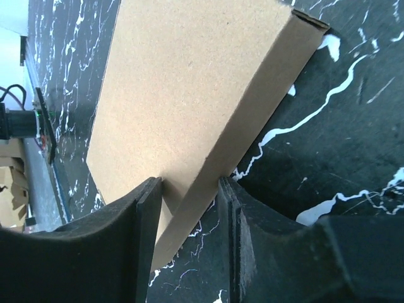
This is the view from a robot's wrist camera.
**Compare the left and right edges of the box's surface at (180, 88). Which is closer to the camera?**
right

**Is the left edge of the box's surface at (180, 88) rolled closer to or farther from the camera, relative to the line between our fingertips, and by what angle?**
farther by 48°

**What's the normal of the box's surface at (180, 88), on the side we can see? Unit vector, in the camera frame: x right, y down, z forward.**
(-0.73, 0.09, -0.68)

